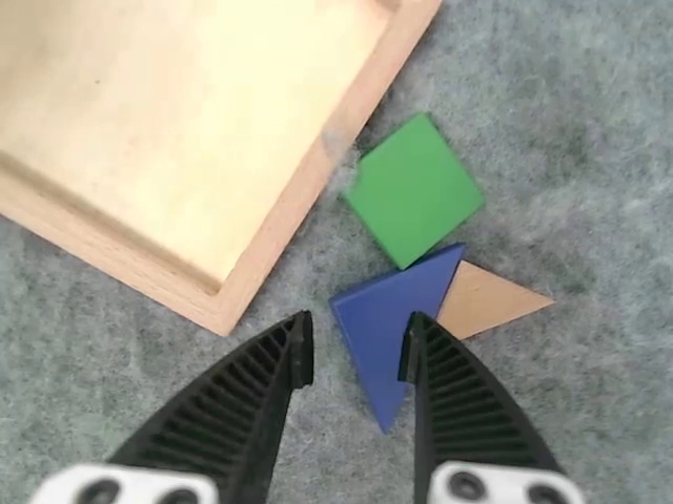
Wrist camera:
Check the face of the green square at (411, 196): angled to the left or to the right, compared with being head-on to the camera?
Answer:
Right.
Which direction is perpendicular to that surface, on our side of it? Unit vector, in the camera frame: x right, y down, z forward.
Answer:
(0.08, 0.11, -0.99)
